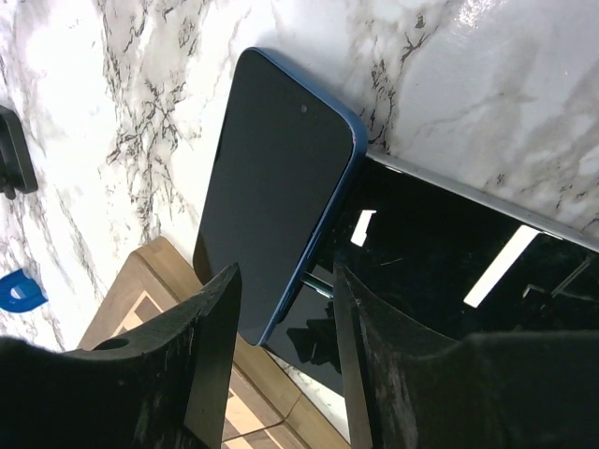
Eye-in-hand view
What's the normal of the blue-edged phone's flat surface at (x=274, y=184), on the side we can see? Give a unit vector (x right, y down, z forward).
x=-0.65, y=0.31, z=-0.69
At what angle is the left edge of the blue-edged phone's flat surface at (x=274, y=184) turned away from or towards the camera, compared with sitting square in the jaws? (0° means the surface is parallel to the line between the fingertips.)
away from the camera by 41°
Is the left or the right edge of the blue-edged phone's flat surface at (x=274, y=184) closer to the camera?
the right edge
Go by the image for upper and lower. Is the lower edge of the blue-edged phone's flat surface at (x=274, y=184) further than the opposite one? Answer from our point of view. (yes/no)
yes
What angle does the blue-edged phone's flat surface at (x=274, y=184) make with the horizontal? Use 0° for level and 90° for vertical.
12°
